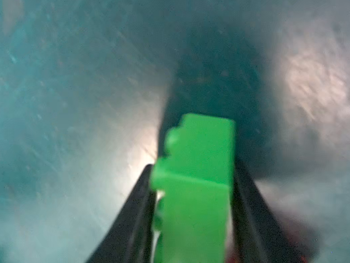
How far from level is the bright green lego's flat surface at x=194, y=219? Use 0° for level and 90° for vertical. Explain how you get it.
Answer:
Normal (right, down, forward): (-0.20, 0.52, -0.83)
Up: (-0.21, 0.55, -0.81)
Result: 2°
